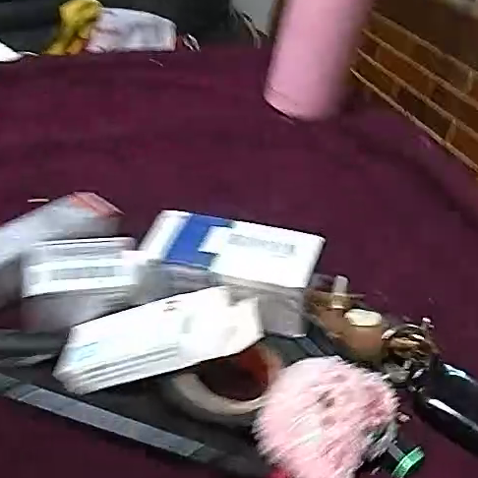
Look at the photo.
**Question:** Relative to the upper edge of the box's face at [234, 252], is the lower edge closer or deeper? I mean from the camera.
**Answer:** Closer.

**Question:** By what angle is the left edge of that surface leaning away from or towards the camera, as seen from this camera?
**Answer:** Away by 5°.

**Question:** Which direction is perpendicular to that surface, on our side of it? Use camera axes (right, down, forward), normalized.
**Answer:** [-0.06, -0.76, -0.65]

